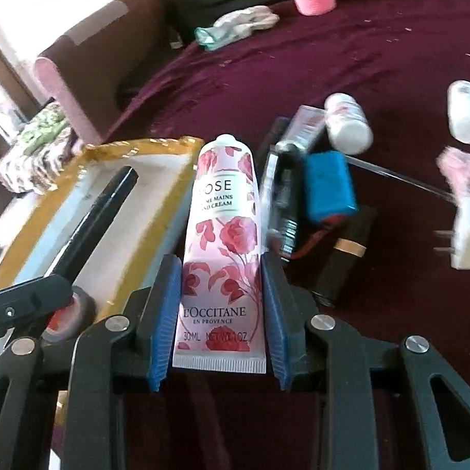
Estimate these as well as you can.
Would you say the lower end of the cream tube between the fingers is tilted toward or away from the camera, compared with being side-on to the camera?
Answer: Toward the camera.
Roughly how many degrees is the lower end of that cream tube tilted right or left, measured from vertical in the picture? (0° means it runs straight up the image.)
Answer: Left by 1 deg.
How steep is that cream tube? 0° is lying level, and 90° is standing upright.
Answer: 15 deg.
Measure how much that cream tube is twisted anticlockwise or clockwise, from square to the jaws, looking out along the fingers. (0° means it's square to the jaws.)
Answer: Clockwise by 1 deg.
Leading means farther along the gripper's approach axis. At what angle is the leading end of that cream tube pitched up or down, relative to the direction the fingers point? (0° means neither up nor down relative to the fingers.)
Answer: Up by 46 deg.
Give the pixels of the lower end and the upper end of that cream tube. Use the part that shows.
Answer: column 221, row 373 and column 223, row 134
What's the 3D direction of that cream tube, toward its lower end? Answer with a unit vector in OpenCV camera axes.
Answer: (0.01, 0.94, -0.34)
